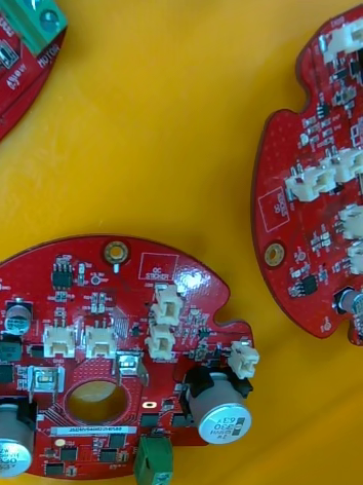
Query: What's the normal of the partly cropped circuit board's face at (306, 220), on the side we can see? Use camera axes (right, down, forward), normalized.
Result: x=0.39, y=0.18, z=-0.90
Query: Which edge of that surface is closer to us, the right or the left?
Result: left
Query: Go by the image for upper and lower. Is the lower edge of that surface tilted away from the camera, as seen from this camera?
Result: yep
